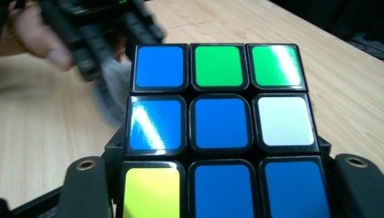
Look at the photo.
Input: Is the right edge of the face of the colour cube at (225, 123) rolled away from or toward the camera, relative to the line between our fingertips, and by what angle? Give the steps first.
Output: Normal (right, down, forward): x=-0.01, y=-0.31, z=-0.95
Line between the fingertips: x=1.00, y=0.01, z=0.01
Result: 1° toward the camera
